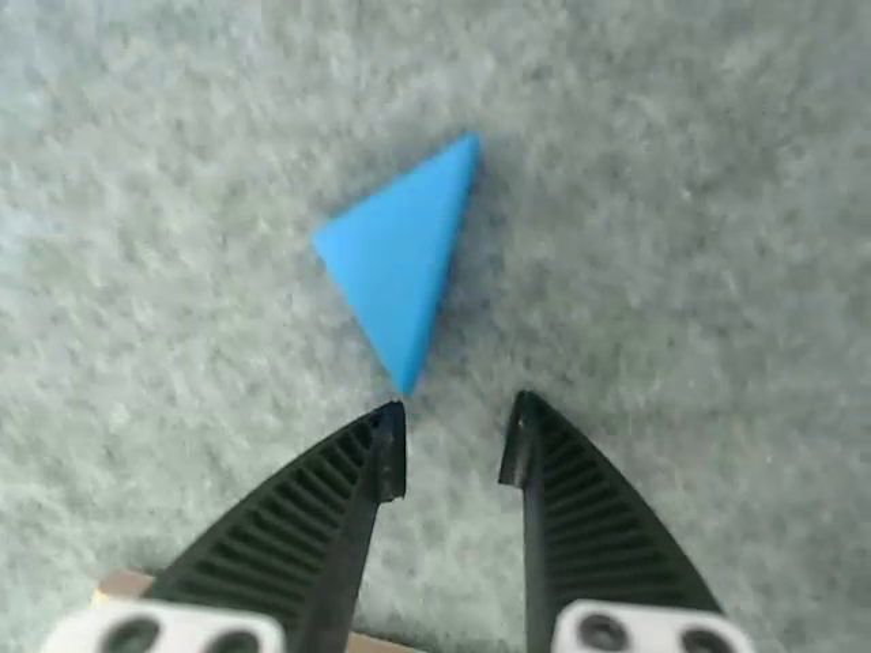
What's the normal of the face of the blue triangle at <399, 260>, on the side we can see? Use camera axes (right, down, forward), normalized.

(-0.20, 0.17, -0.96)

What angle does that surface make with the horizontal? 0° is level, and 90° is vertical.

5°

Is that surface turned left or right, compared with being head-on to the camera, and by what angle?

left by 15°

